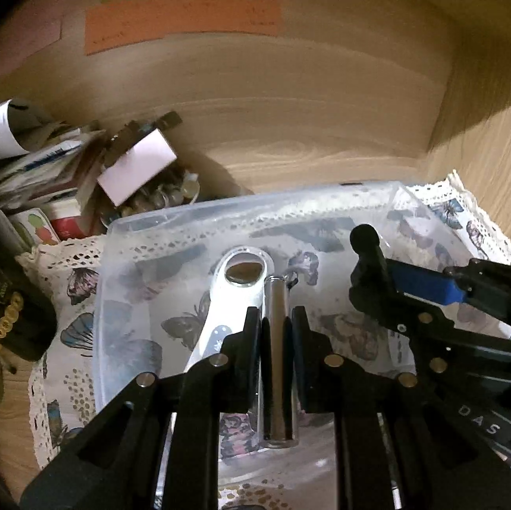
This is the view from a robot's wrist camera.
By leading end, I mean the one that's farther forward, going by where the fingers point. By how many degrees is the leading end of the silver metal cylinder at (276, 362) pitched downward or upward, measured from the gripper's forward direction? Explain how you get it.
Ends: upper (274, 275); lower (279, 447)
Axis, lower to upper (right, down, forward): (0.04, -0.64, 0.77)
Fingers: (0.07, -0.27, 0.96)
Result: upward by 24°
